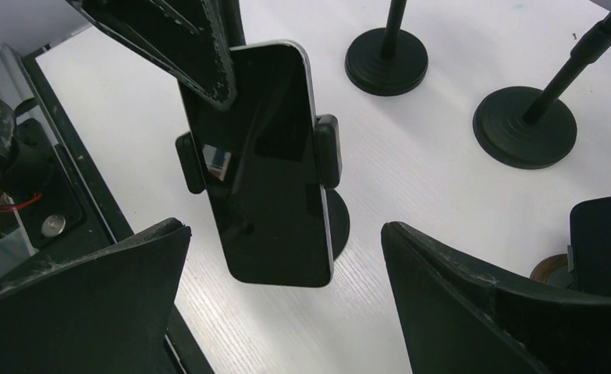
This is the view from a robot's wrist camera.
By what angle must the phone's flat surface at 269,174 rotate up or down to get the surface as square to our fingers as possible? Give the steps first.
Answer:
Normal (right, down, forward): (-0.17, 0.43, -0.89)
Fingers: (-0.03, -0.77, 0.64)
Result: Turn it down by 24 deg
